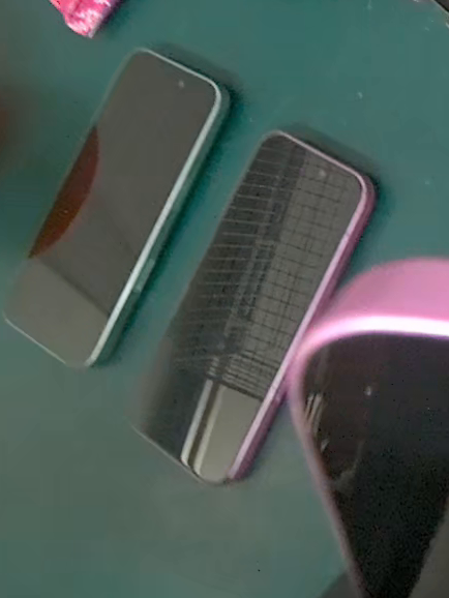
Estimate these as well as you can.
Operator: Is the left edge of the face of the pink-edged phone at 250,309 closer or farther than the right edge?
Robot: Farther
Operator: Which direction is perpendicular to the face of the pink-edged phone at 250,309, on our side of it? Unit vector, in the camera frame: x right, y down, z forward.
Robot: (-0.71, -0.07, -0.70)
